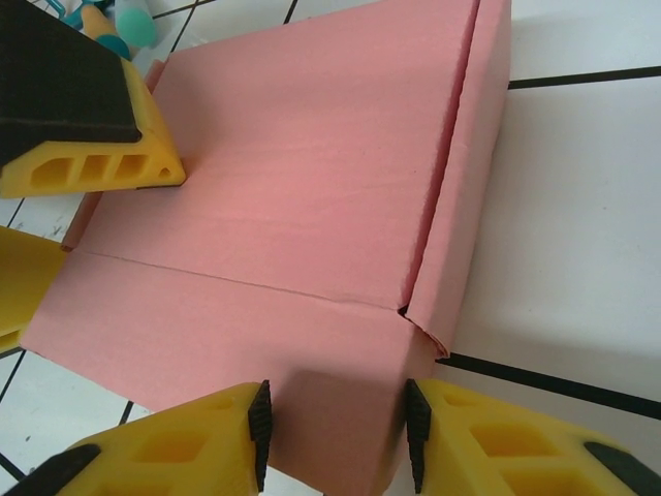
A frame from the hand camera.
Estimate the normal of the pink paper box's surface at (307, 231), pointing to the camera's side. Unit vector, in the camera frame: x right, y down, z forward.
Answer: [-0.45, -0.37, -0.81]
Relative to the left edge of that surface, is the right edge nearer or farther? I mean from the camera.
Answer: nearer
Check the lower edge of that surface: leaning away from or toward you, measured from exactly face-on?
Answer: toward
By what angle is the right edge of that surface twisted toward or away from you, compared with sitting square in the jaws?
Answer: 25° toward
